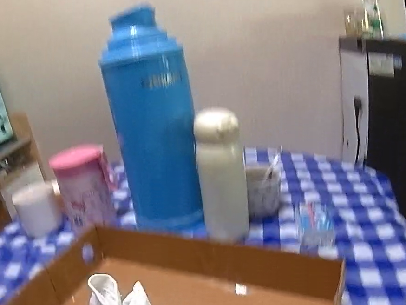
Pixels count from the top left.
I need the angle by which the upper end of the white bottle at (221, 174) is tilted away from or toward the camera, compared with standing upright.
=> 1° toward.
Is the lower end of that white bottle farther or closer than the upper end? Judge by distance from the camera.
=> Farther.
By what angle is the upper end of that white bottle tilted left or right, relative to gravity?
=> 2° left.
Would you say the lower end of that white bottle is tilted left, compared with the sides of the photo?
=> Nope.
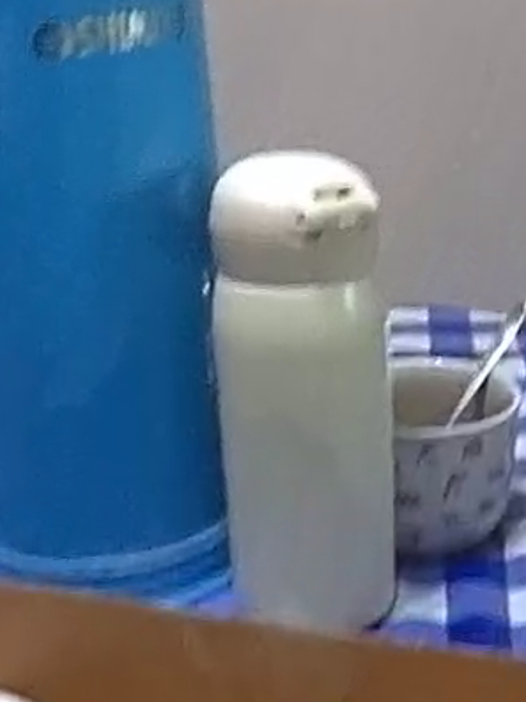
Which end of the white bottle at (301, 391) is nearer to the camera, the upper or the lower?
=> Upper.
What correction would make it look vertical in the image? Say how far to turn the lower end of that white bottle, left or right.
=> Turn it 4° left.
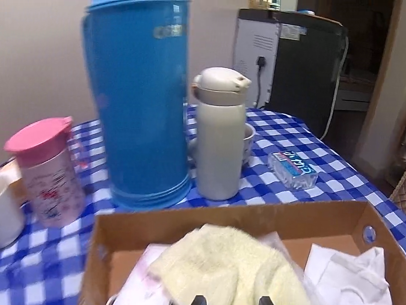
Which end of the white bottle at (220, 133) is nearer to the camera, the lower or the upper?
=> Upper.
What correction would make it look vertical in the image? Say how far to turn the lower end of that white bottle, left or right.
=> Turn it 3° right.
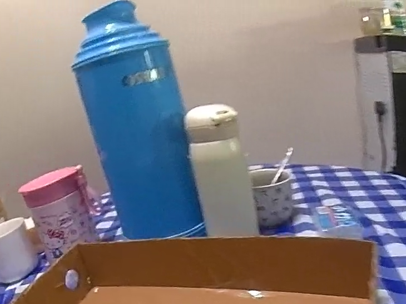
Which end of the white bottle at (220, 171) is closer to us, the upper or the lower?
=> Upper.
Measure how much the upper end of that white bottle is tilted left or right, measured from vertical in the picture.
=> 12° left.
